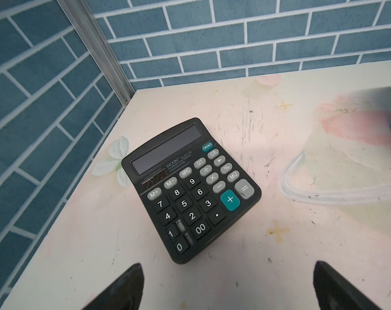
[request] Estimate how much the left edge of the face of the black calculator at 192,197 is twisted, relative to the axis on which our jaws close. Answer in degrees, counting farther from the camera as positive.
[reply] 0
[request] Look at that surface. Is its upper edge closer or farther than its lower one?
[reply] Farther
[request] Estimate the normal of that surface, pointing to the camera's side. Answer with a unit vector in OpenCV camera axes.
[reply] (-0.15, -0.60, -0.78)
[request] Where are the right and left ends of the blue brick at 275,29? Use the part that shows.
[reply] 306,23 and 247,34
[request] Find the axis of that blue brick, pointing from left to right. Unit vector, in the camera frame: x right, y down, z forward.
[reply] (0.95, -0.09, -0.30)
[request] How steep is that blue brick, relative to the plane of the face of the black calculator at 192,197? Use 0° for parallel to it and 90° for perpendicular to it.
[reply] 9°
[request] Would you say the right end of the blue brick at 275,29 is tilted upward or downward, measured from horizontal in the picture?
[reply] Upward
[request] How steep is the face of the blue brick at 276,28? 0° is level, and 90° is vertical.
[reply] 87°
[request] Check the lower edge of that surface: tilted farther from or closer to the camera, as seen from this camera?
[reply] Farther from the camera
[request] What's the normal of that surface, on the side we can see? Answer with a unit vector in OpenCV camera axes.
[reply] (-0.16, 0.69, -0.70)
